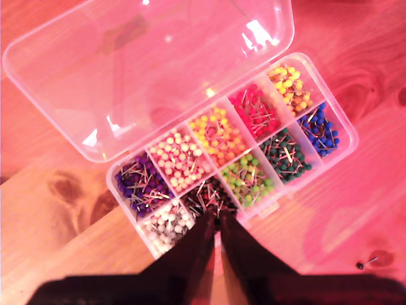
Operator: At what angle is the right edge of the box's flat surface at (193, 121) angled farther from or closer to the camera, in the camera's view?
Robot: farther from the camera by 1°
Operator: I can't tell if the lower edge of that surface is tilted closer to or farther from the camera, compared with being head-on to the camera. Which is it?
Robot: closer to the camera
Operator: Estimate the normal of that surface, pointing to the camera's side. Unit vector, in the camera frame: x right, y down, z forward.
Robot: (0.05, -0.17, -0.98)
